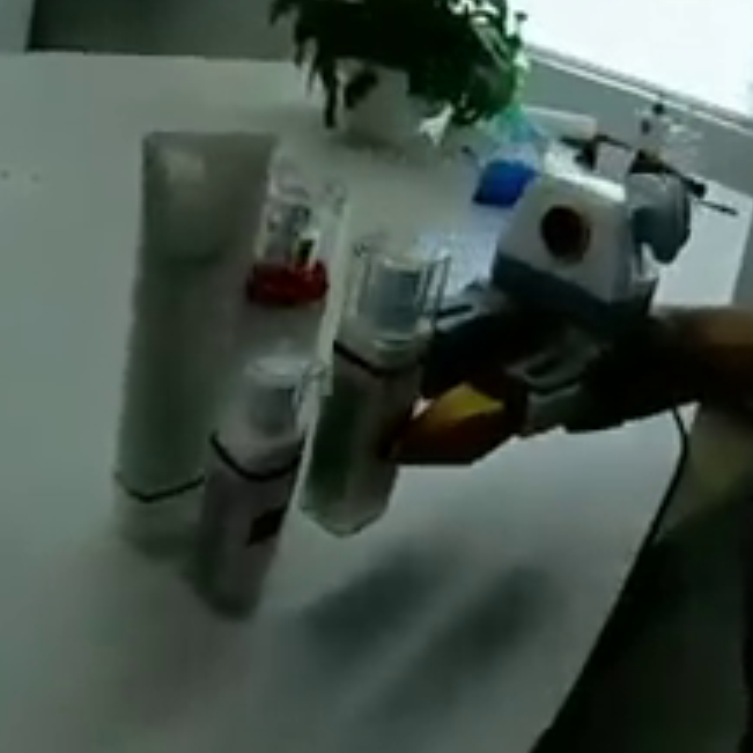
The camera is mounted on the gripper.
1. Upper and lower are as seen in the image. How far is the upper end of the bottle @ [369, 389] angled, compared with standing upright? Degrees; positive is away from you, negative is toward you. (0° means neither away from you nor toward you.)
2
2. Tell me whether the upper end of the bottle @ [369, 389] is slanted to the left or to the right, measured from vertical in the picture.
right
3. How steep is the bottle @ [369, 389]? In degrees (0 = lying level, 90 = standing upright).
87 degrees
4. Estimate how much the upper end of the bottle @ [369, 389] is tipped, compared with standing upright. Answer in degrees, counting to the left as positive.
3
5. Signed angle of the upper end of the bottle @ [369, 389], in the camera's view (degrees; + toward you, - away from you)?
30
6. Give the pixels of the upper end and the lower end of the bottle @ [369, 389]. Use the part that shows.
[405, 245] and [331, 531]
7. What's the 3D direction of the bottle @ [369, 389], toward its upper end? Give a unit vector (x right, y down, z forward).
[0.21, -0.86, -0.46]
